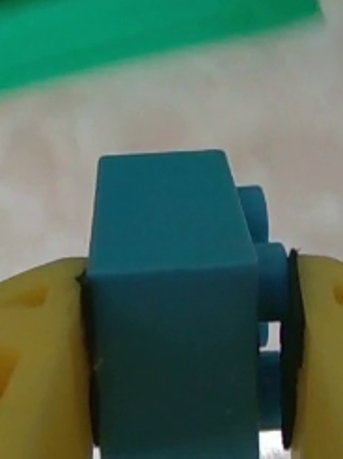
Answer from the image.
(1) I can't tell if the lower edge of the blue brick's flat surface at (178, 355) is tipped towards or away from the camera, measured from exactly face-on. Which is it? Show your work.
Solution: Normal (right, down, forward): (0.05, 0.44, -0.90)
Result: away from the camera
